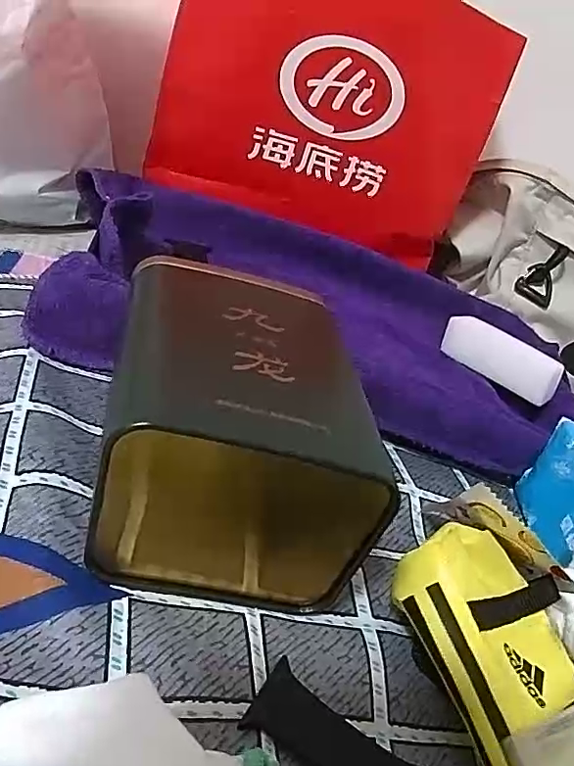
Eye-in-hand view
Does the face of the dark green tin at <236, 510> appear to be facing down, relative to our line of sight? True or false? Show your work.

Normal (right, down, forward): [0.10, 0.55, -0.83]
Result: True

